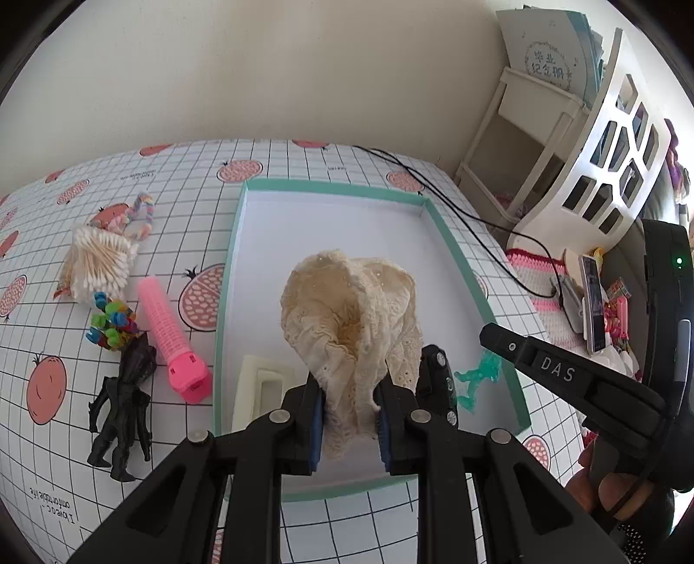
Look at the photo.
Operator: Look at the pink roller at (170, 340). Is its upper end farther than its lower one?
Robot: yes
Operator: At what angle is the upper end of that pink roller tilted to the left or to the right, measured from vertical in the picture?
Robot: 25° left
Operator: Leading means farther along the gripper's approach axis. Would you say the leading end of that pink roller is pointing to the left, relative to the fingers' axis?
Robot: yes
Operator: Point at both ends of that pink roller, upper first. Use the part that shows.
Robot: (145, 277) and (202, 399)
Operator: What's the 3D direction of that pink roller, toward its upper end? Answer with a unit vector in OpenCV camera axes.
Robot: [-0.68, -0.63, 0.38]
